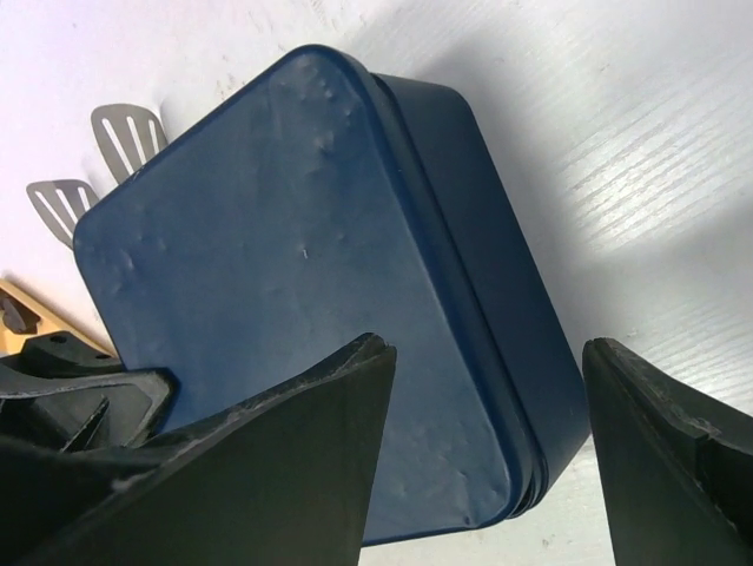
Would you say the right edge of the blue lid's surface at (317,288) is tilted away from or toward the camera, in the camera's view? Toward.
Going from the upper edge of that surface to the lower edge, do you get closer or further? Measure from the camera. Further.
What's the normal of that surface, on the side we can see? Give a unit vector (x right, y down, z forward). (-0.58, 0.19, -0.79)
